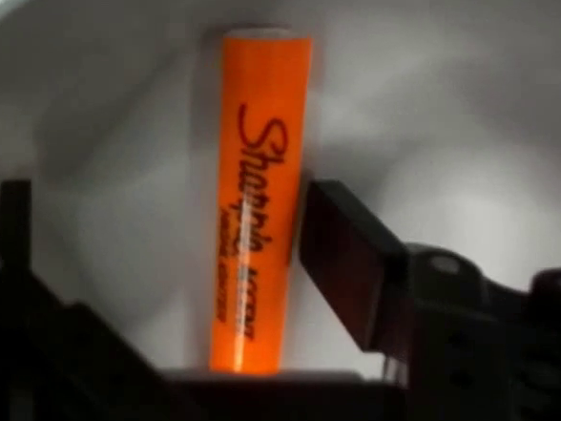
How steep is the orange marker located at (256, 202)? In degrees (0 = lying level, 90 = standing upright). 4 deg.
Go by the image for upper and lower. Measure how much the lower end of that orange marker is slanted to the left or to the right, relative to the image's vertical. 4 deg left.
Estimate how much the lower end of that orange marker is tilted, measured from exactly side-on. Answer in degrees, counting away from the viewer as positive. 25
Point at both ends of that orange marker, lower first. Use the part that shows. (243, 375) and (269, 35)
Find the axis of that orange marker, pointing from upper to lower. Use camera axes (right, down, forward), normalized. [-0.09, 0.91, 0.41]
